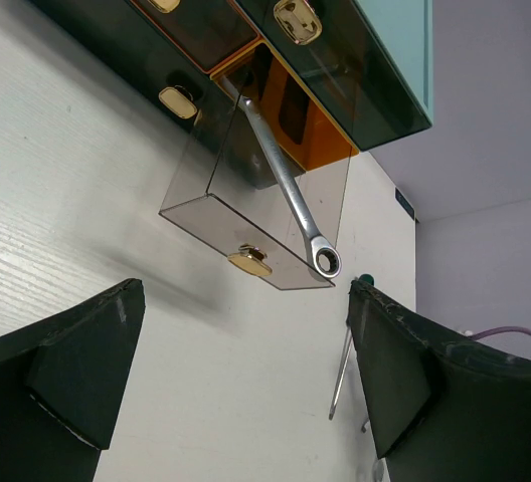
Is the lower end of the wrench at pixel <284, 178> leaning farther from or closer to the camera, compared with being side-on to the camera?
Closer
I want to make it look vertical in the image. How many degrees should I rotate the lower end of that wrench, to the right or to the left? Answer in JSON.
{"turn": "left", "degrees": 26}
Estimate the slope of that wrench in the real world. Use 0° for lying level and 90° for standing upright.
13°
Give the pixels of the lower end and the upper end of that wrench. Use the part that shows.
<332, 278> and <233, 72>
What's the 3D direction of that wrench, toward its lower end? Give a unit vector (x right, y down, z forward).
(0.42, 0.90, -0.12)
